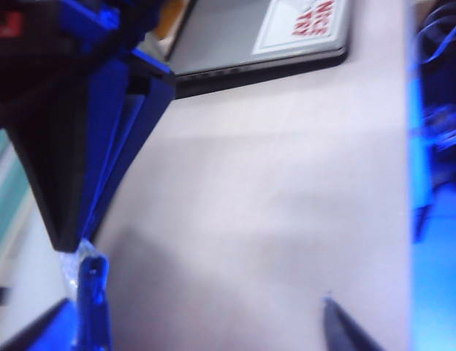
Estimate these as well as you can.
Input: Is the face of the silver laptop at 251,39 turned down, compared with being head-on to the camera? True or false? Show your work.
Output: Normal (right, down, forward): [-0.47, -0.47, -0.74]
Result: False.
